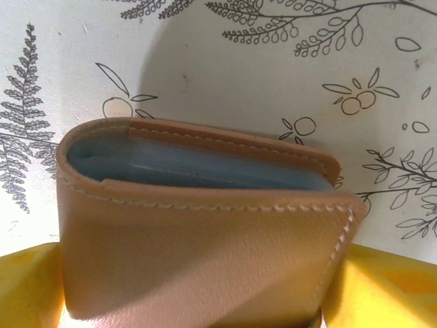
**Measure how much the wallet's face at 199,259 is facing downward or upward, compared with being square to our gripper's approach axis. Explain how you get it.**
Normal (right, down, forward): (0.03, 0.52, -0.86)
Fingers: (-0.10, -0.50, 0.86)
Result: 1 degree down

